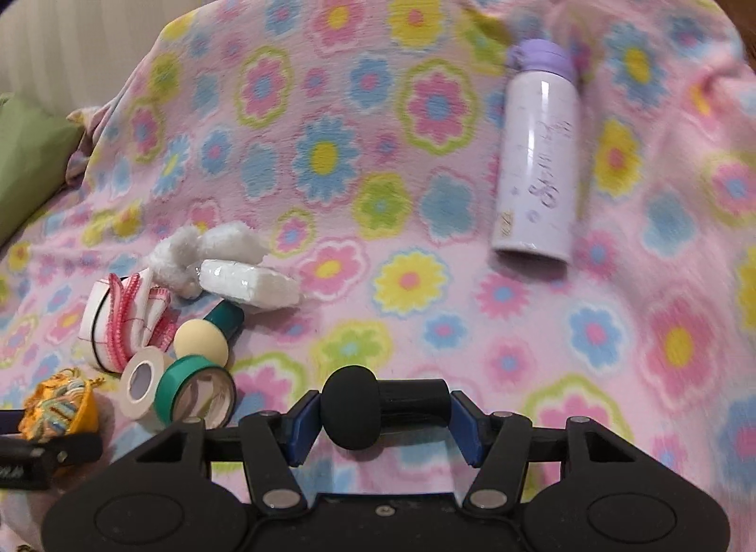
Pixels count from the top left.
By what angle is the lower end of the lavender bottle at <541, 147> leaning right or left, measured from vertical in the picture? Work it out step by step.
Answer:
Ends: lower <530, 257>; upper <542, 39>
Result: 3° left.
